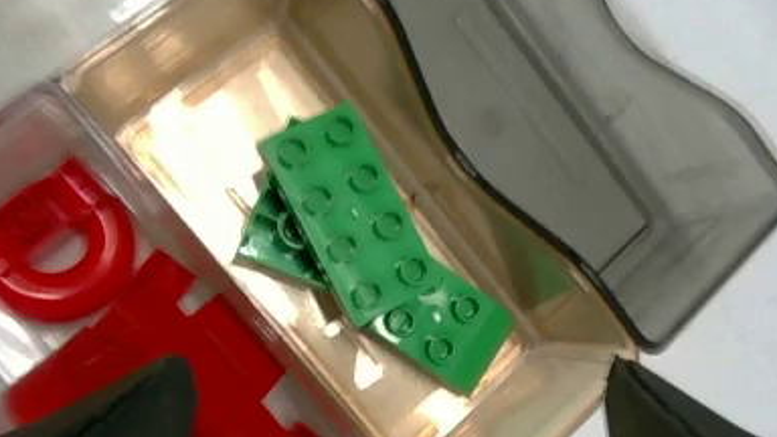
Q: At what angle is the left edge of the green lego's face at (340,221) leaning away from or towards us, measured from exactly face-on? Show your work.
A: Normal (right, down, forward): [0.25, -0.15, -0.96]
Result: 11 degrees towards
